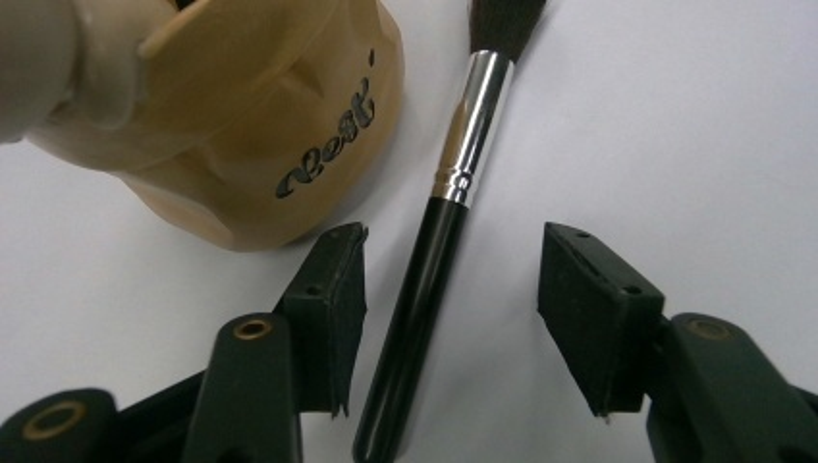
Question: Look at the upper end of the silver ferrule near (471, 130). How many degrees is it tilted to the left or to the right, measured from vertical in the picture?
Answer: 20° right.

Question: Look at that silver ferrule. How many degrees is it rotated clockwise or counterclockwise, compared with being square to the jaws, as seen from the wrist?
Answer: 22° CW.

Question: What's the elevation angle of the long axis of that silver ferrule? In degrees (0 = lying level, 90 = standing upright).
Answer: 1°.

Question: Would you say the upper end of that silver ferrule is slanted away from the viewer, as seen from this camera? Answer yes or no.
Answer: Yes.

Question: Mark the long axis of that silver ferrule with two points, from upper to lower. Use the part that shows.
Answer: (499, 54) and (446, 200)

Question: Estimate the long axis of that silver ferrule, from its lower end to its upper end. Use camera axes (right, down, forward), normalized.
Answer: [0.34, -0.93, 0.13]

